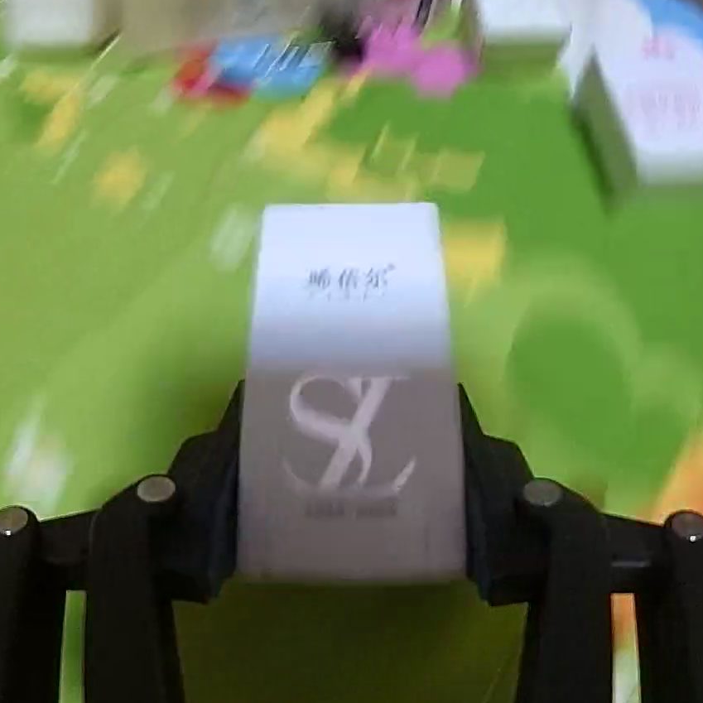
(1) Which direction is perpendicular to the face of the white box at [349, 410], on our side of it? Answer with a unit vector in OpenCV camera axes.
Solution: [0.01, -0.48, -0.87]
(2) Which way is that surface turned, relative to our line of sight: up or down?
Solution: Up
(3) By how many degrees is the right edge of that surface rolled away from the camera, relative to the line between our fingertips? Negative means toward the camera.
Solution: 0
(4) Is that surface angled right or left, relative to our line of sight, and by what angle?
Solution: 0°
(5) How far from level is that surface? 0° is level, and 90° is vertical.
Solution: 7°
